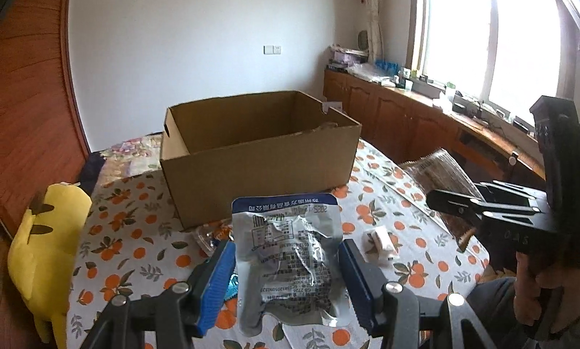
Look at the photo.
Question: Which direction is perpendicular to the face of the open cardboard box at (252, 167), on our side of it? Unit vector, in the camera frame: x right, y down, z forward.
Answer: (0.44, 0.57, -0.69)

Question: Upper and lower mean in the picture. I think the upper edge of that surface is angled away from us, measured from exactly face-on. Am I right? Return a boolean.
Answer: false

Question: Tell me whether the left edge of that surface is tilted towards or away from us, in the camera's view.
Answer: towards

